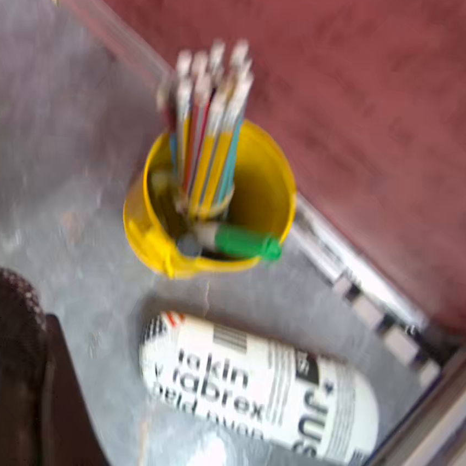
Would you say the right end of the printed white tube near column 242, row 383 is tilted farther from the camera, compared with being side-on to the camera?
yep
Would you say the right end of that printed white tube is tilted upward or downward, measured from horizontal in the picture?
down
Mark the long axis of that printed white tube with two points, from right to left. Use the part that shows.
column 381, row 431 and column 139, row 348
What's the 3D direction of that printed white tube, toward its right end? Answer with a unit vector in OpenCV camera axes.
[0.93, 0.20, 0.32]
